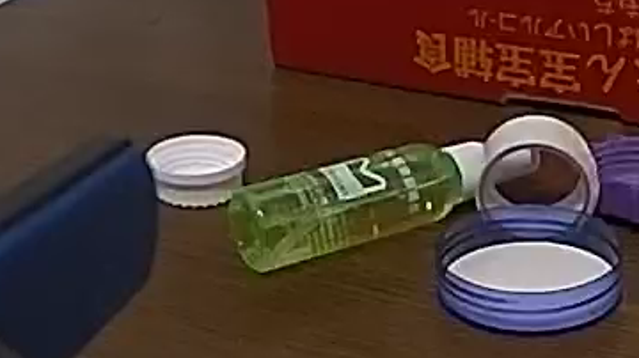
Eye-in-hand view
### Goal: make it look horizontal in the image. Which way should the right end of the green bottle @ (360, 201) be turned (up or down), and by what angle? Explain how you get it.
Ends: right (488, 163); left (231, 236)
Result: turn it down by 16 degrees

